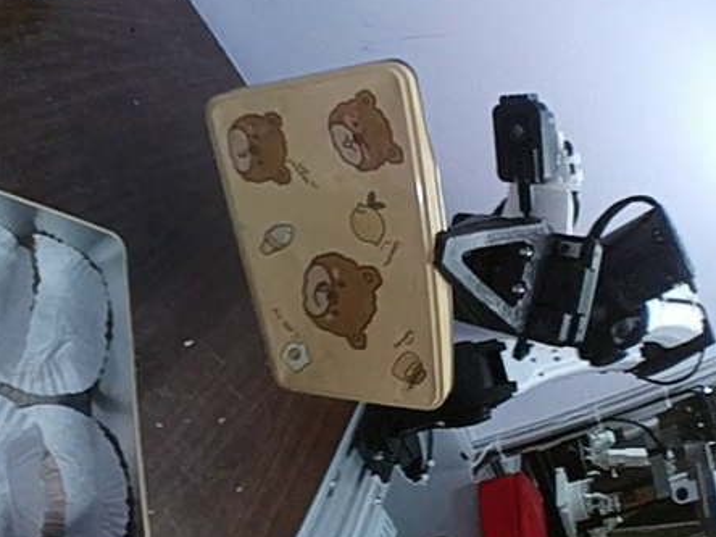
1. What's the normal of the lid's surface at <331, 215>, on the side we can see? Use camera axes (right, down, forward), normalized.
[-0.32, 0.41, -0.86]
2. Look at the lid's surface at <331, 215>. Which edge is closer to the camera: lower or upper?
Upper.
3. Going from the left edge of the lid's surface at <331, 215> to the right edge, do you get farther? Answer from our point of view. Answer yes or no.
No.
